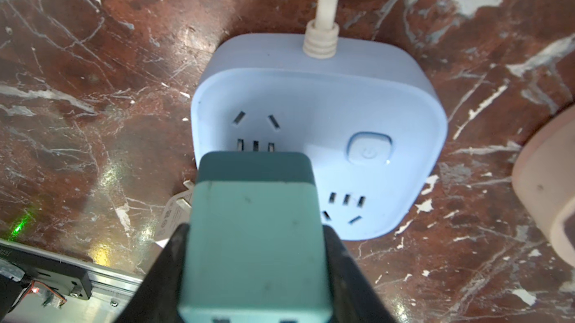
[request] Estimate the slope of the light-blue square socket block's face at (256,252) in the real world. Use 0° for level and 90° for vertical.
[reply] 79 deg.
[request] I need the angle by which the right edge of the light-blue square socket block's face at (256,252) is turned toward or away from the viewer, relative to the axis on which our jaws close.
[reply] Toward by 2 deg.
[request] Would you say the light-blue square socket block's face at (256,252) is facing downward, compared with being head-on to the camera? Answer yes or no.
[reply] No.
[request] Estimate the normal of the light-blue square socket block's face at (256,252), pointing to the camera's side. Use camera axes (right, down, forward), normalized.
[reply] (0.08, -0.47, -0.88)
